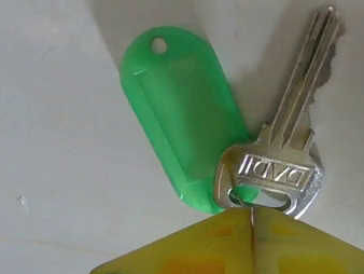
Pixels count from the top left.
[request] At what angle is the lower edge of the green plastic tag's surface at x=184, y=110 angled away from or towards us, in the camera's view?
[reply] away from us by 27 deg
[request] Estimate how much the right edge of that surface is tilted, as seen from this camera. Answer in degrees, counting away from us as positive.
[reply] -13
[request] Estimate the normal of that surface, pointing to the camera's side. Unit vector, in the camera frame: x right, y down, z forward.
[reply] (-0.21, 0.50, -0.84)
